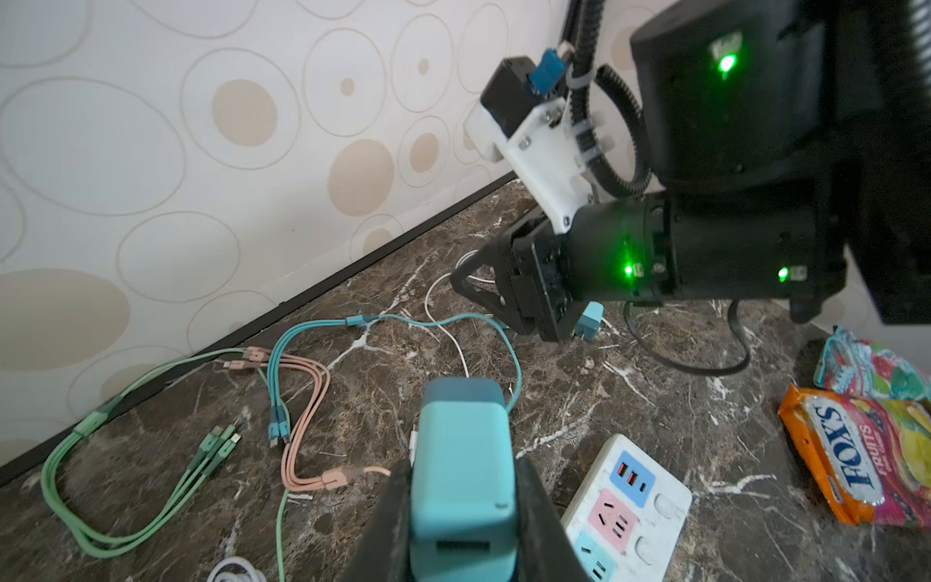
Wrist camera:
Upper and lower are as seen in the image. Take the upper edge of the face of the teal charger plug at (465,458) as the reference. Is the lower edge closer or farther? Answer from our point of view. closer
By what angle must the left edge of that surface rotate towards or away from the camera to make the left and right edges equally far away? turn it towards the camera by 3 degrees
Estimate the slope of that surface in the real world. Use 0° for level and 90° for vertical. 27 degrees
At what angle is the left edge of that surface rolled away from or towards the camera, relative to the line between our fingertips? away by 3 degrees
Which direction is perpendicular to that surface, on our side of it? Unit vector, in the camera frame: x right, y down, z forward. x=-0.04, y=-0.91, z=-0.42
